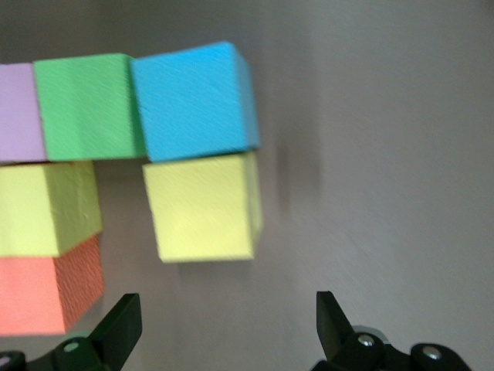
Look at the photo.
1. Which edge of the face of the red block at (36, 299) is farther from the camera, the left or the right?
the left edge
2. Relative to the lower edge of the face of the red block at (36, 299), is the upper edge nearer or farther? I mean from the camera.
nearer
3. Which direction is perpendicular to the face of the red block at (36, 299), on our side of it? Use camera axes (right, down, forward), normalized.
[-0.07, 0.17, -0.98]
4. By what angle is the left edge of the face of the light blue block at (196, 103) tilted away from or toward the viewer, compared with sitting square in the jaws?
8° away from the viewer
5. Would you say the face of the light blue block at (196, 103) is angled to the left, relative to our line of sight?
yes
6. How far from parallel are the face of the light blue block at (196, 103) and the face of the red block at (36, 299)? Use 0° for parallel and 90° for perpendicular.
3°
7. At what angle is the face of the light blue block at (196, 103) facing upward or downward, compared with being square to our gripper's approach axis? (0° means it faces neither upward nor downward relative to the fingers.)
3° downward
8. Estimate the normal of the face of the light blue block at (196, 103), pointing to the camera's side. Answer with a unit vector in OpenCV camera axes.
[-0.13, 0.16, -0.98]
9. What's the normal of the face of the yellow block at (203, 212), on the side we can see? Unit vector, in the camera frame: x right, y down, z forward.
[-0.13, 0.16, -0.98]
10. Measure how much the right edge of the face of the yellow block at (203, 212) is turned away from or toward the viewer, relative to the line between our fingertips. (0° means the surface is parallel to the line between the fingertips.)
8° toward the viewer
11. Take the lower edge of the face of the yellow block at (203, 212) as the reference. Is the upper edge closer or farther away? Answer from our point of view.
closer
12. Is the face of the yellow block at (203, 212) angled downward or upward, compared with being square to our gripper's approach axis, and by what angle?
3° downward
